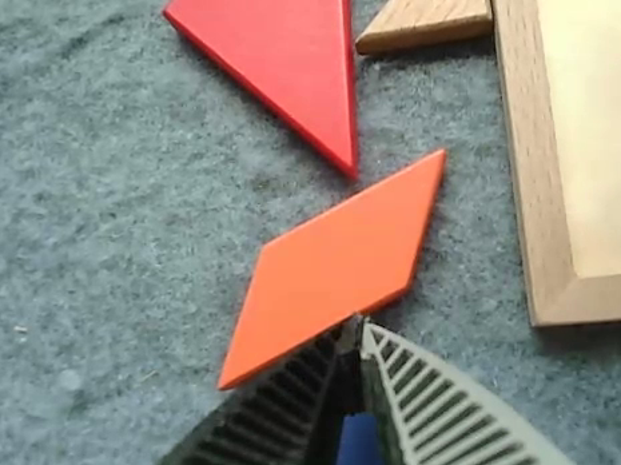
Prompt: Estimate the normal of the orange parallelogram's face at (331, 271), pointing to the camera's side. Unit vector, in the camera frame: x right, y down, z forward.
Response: x=-0.24, y=-0.24, z=-0.94

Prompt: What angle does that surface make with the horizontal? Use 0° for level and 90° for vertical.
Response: 2°

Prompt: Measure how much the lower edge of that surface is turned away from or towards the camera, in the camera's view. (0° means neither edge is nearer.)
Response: 11° towards

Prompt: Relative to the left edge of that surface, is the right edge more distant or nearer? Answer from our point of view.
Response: nearer

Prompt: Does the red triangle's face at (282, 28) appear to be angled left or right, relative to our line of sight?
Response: left

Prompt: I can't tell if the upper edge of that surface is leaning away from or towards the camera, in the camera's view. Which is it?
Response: away

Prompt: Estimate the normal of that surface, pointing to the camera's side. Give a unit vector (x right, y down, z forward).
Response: x=-0.23, y=-0.24, z=-0.94

